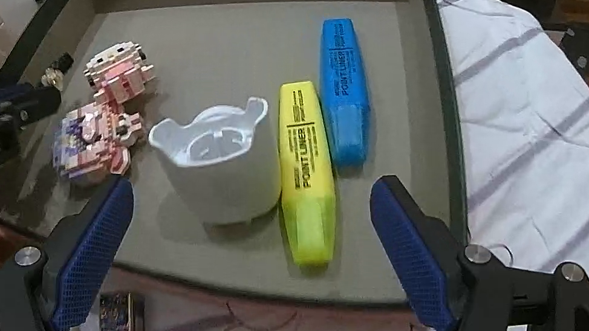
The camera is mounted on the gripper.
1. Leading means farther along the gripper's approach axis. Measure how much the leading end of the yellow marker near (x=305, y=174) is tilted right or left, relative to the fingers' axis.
0°
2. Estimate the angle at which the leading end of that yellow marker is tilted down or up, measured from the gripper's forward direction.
35° up
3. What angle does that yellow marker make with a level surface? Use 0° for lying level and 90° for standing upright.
3°
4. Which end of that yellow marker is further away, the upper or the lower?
upper
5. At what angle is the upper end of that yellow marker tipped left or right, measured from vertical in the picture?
5° left
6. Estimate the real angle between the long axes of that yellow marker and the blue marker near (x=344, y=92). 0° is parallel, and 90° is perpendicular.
6°
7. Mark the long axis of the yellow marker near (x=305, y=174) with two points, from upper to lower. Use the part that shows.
(x=297, y=82) and (x=312, y=265)
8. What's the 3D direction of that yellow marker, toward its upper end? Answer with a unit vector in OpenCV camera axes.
x=-0.06, y=-0.89, z=0.46
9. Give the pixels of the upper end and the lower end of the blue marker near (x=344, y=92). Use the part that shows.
(x=338, y=18) and (x=348, y=166)
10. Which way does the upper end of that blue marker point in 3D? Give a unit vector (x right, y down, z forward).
x=0.04, y=-0.88, z=0.47
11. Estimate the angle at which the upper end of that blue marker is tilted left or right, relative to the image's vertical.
4° left
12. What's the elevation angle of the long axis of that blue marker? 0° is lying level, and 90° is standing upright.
4°
